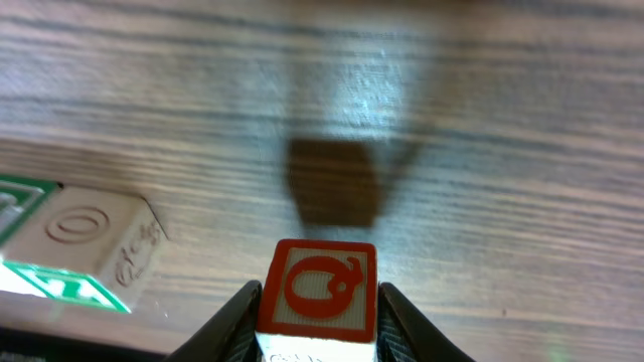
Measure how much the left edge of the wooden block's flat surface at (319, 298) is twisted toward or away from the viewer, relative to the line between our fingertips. Away by 4°.
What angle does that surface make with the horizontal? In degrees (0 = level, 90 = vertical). 88°.
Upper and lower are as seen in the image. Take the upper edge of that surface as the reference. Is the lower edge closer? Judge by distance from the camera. Yes.
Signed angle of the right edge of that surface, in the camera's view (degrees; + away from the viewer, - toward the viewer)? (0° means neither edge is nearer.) -4
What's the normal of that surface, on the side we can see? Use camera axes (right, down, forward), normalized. (-0.06, -0.65, -0.76)
